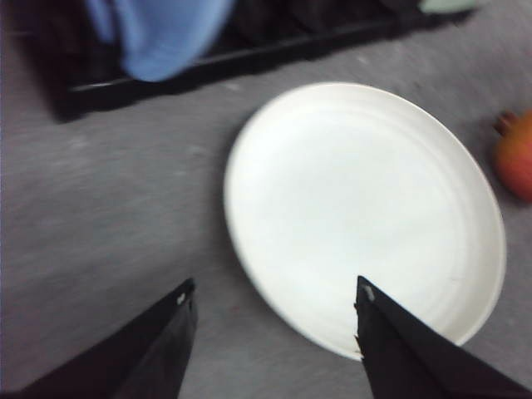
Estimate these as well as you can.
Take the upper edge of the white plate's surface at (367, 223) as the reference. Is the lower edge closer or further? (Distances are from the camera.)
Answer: Closer.
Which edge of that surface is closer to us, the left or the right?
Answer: The left edge.
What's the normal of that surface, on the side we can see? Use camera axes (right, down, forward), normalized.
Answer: x=0.21, y=-0.38, z=-0.90
